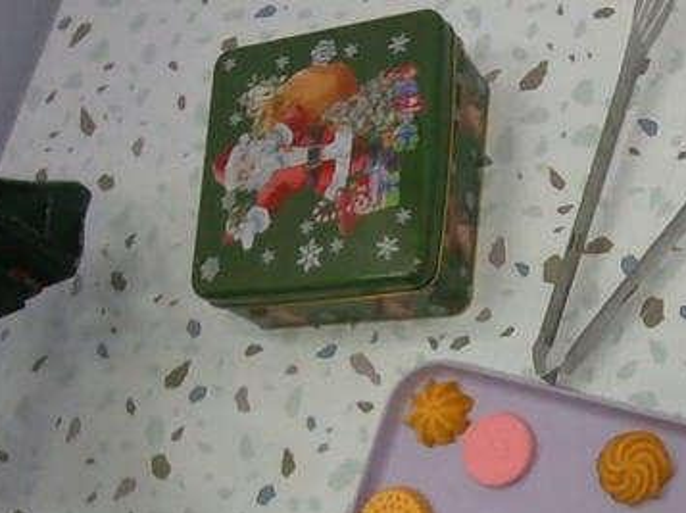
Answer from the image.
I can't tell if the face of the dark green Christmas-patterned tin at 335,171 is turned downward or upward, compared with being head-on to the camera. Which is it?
Up.

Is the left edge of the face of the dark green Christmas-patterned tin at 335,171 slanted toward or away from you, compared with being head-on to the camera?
Away.

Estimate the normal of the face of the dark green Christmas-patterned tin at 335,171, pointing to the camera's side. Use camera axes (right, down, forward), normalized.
(-0.55, -0.34, -0.76)

